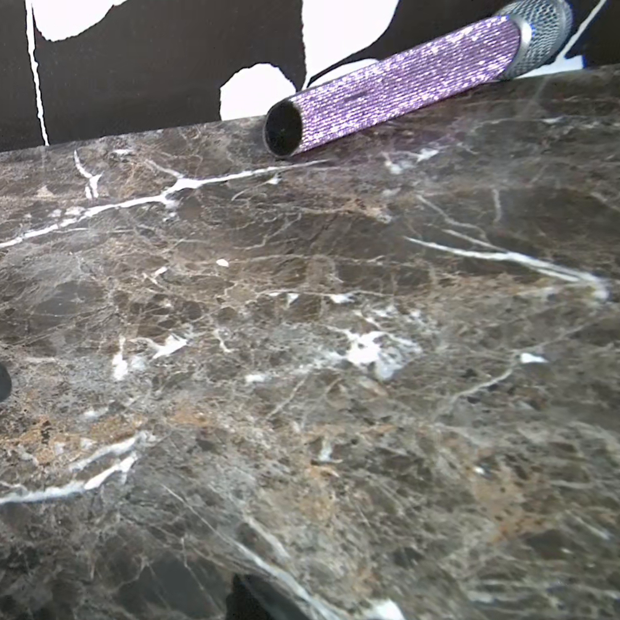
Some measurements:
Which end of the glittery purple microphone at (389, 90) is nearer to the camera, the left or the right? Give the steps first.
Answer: Ends: right (574, 18); left (263, 139)
Axis, left to right (right, down, forward): [0.70, -0.32, 0.64]
Result: Left
